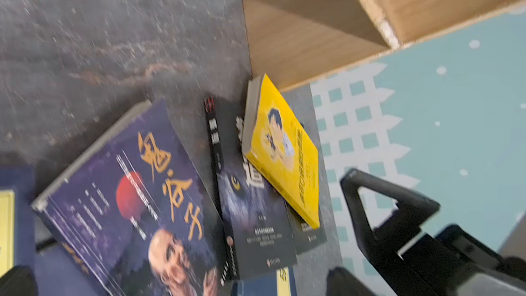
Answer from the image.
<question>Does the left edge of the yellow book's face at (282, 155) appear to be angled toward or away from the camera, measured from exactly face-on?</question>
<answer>Toward</answer>
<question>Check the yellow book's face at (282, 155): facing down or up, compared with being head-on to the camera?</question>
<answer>Up</answer>
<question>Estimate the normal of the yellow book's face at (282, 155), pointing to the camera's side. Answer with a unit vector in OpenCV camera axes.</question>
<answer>x=0.87, y=-0.20, z=-0.46</answer>
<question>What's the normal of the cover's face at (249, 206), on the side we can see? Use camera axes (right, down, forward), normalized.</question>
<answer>x=0.84, y=-0.27, z=-0.47</answer>
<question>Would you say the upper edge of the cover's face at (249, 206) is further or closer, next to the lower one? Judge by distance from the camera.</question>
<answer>Further</answer>
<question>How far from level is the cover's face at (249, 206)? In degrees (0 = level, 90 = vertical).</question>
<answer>4°</answer>
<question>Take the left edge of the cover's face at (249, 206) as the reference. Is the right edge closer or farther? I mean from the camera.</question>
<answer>Farther</answer>
